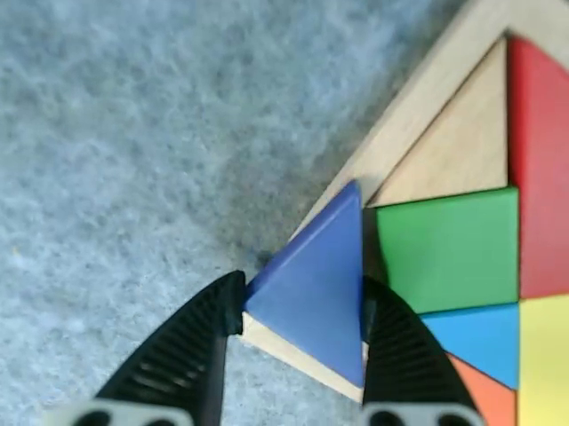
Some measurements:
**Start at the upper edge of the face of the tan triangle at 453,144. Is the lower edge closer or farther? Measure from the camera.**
farther

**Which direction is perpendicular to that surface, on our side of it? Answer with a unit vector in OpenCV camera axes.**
[-0.14, 0.40, -0.91]

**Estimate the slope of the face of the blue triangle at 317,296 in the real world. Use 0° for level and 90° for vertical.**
2°

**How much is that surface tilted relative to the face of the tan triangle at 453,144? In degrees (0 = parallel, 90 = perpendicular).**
2°

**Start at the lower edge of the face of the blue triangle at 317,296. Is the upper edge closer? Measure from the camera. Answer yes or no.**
yes

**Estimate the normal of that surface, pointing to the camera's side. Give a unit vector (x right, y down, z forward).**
[-0.10, 0.41, -0.91]

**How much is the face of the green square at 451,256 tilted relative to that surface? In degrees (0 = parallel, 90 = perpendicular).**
1°

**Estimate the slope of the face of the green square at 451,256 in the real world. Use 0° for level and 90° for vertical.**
1°

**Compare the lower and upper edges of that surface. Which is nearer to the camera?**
upper

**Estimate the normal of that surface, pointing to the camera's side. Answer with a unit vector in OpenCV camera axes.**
[-0.08, 0.41, -0.91]

